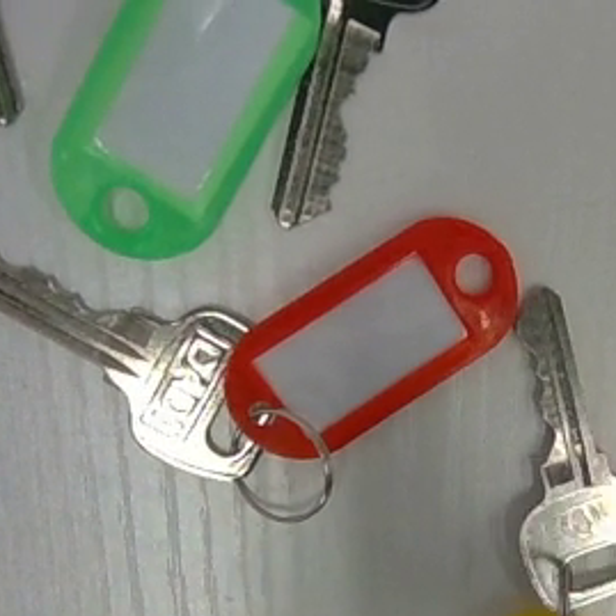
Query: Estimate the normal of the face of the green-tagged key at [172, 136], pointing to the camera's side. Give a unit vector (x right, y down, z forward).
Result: [-0.06, 0.10, -0.99]
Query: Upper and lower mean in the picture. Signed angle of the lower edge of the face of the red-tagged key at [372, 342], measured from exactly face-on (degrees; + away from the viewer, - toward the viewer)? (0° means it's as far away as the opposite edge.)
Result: 4
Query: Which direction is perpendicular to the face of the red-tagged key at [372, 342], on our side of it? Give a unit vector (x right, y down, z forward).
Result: [-0.04, 0.04, -1.00]
